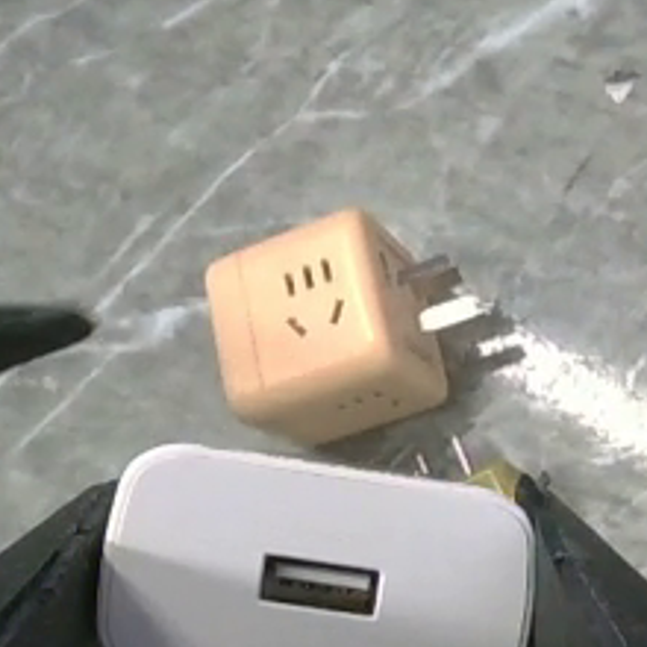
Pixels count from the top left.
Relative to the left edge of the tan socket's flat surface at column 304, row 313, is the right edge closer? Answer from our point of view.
yes

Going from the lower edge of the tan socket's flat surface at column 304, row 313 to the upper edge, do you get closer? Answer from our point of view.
no

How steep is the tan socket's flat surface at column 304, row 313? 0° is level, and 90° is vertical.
0°

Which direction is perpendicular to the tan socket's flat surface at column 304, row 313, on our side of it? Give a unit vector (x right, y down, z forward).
x=-0.42, y=-0.29, z=-0.86

